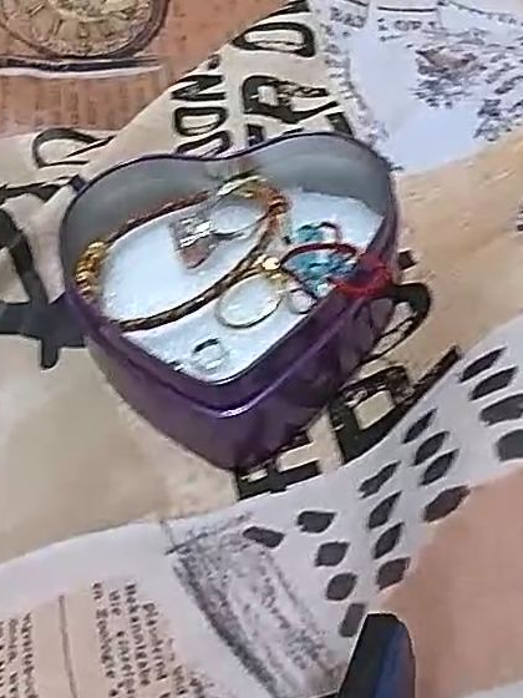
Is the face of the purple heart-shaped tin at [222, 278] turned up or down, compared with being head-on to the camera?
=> Up.
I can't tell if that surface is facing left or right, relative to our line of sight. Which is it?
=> Left.
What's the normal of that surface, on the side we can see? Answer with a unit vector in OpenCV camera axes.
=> x=-0.17, y=-0.64, z=-0.75
